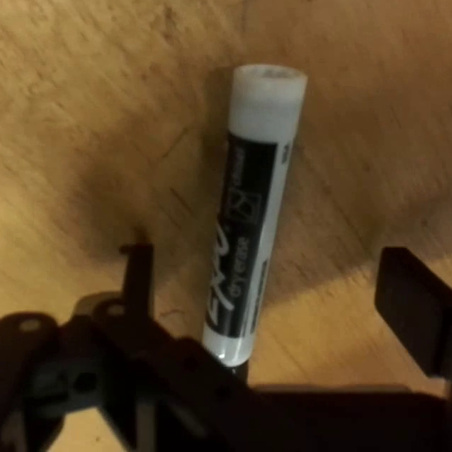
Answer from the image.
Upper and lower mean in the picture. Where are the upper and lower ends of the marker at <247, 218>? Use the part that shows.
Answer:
<273, 65> and <221, 373>
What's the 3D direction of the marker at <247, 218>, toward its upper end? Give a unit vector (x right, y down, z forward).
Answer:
x=0.13, y=-0.86, z=-0.49
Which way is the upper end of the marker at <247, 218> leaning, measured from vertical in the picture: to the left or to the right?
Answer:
Right.
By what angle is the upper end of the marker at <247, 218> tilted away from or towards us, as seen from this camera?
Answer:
Towards by 31 degrees.
